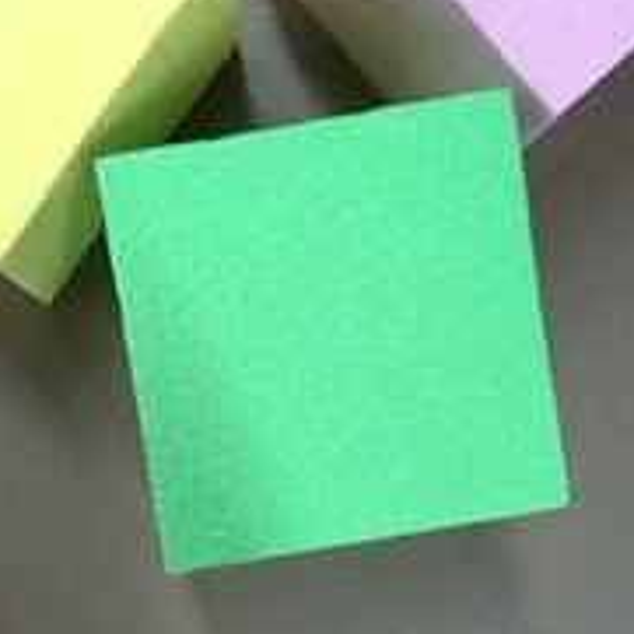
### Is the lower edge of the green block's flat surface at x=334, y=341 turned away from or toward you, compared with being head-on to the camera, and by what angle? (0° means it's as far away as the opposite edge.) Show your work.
Normal (right, down, forward): x=0.08, y=-0.06, z=-0.99
Result: 3° toward me

